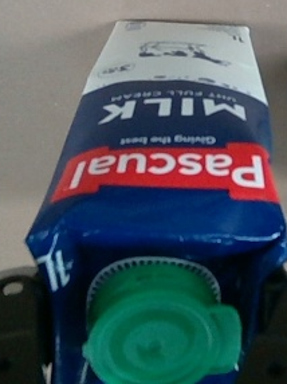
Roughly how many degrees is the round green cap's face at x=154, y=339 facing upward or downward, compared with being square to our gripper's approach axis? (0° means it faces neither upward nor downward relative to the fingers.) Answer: downward by 5 deg
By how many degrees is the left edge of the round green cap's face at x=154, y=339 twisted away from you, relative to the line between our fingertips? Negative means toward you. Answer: -5
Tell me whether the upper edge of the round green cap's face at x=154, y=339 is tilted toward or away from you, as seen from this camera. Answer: toward me
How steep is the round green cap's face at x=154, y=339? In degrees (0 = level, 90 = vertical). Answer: 10 deg
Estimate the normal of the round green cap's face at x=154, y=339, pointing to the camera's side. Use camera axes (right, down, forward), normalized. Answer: [-0.01, 0.40, -0.92]
